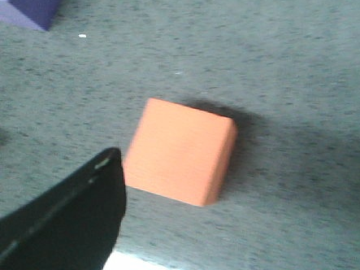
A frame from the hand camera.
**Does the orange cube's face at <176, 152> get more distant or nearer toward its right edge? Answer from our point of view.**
Nearer

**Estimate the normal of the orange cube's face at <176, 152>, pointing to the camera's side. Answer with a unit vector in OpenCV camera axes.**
x=-0.18, y=-0.13, z=-0.97

